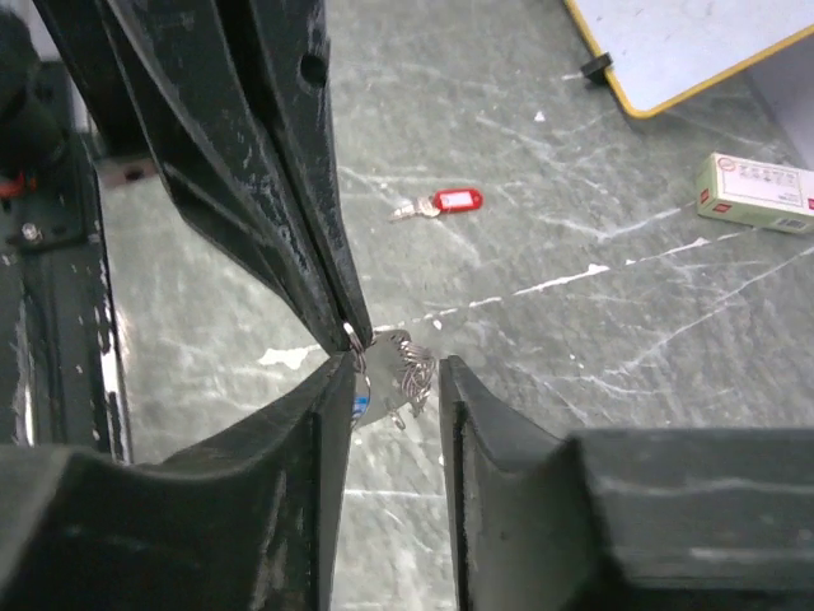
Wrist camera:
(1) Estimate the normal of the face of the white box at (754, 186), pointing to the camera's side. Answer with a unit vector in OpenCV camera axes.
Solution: [0.05, -0.33, -0.94]
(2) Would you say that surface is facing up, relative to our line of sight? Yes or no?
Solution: Yes.
